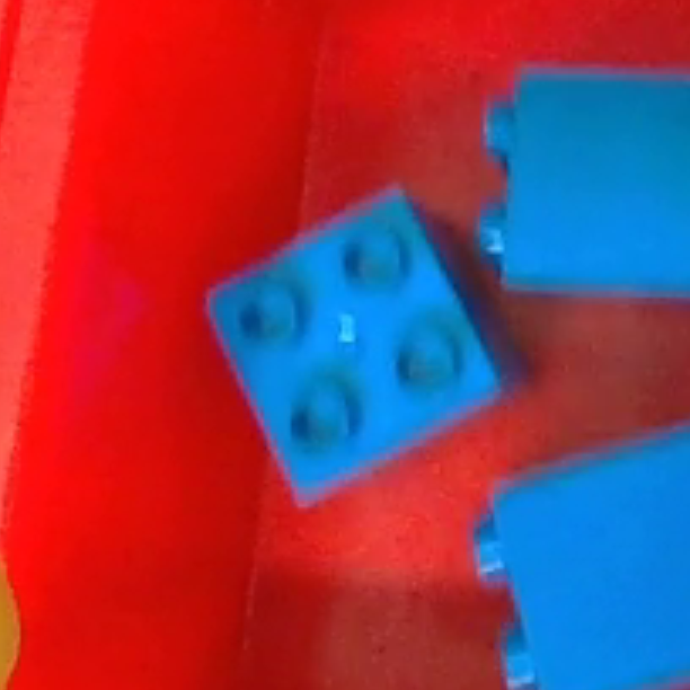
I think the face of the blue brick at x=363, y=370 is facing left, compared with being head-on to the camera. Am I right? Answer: yes
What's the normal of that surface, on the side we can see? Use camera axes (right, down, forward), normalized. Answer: (-0.22, -0.01, -0.98)
